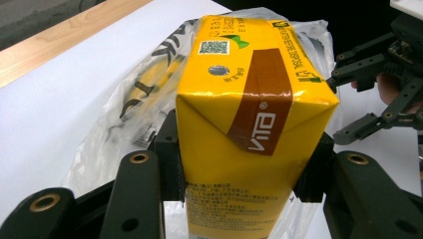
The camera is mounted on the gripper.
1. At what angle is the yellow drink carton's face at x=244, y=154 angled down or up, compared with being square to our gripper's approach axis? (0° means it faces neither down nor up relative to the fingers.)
down by 18 degrees
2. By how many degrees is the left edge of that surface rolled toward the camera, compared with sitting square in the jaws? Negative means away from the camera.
-3
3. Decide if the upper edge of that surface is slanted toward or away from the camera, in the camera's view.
toward the camera
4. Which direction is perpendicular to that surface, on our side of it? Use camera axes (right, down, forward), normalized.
x=-0.05, y=0.60, z=-0.80
